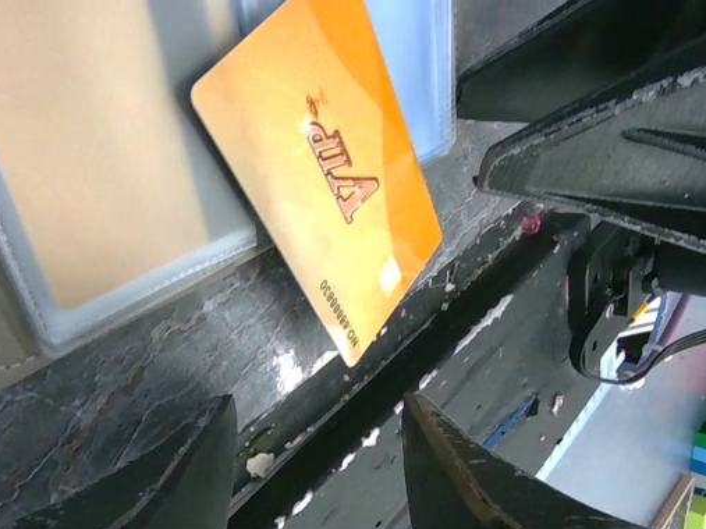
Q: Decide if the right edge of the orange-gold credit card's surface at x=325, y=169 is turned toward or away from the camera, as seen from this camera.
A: Away.
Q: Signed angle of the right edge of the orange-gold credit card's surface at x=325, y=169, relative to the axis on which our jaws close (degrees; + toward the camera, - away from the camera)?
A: -46
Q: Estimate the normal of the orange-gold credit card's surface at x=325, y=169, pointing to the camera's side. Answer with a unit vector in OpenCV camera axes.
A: [0.75, 0.15, -0.64]
